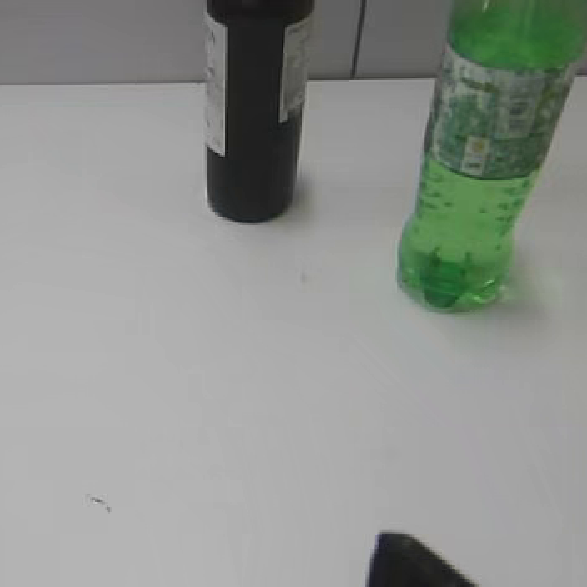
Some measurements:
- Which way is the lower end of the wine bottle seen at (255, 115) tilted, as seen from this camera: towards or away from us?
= away
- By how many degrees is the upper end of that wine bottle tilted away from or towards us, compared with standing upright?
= 0 degrees
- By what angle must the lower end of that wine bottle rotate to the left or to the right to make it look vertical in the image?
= turn it 2 degrees right
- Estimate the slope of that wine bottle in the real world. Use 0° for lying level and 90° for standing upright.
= 86 degrees
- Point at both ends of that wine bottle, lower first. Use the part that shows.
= (251, 221) and (260, 0)
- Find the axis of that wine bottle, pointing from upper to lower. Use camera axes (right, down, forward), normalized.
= (-0.06, 0.75, 0.66)
